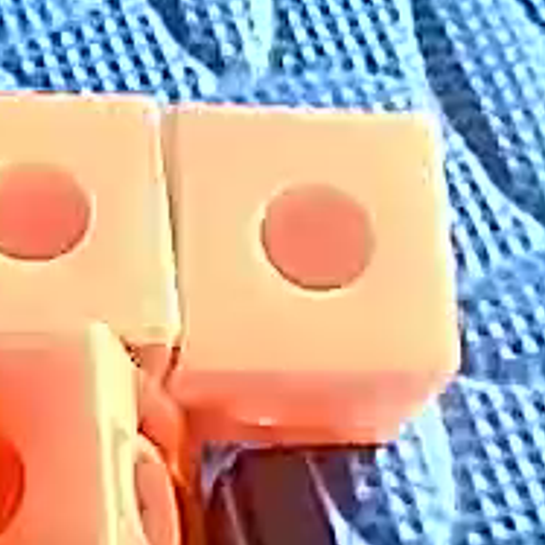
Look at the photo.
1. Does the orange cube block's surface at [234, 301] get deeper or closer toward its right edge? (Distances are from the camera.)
Deeper.
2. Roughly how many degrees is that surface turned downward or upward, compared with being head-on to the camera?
Upward by 17°.
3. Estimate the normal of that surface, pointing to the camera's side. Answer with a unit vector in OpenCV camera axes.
[0.17, -0.31, -0.94]
